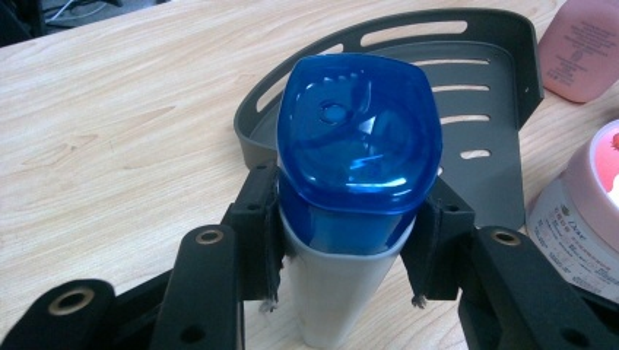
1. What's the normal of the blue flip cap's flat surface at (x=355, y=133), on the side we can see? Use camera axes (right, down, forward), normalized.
x=-0.03, y=-0.38, z=-0.93
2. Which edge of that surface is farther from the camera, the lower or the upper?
Upper
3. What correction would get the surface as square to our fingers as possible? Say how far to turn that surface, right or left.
Turn it 2° right
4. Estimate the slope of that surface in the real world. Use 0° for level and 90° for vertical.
11°
